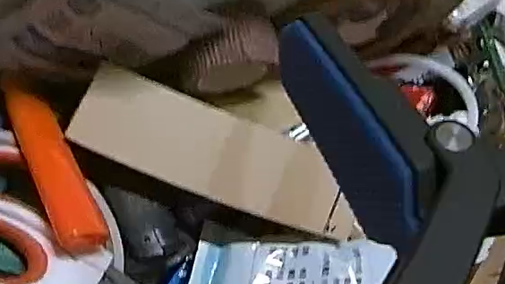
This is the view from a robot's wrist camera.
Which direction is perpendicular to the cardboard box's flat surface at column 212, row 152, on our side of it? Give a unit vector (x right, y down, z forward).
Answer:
x=0.34, y=-0.04, z=-0.94
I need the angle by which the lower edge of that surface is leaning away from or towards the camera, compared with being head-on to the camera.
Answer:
1° towards
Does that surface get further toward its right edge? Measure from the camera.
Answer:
yes
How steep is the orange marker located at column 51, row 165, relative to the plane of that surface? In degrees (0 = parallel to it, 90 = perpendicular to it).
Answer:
35°
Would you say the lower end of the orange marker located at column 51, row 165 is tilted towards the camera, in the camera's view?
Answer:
yes
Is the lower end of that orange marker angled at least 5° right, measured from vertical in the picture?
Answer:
yes
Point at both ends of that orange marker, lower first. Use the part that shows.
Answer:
column 87, row 254 and column 16, row 74
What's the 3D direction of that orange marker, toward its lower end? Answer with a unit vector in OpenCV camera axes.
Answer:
x=0.54, y=0.71, z=-0.44
